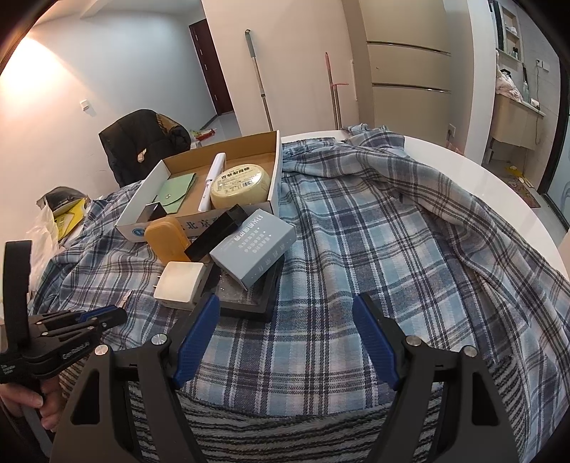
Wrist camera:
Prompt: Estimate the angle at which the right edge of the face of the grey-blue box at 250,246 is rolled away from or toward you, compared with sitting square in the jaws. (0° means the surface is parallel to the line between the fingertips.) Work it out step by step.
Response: Normal (right, down, forward): [-0.20, -0.62, -0.76]
Line between the fingertips: [1.00, 0.00, 0.01]
Result: 12 deg toward.

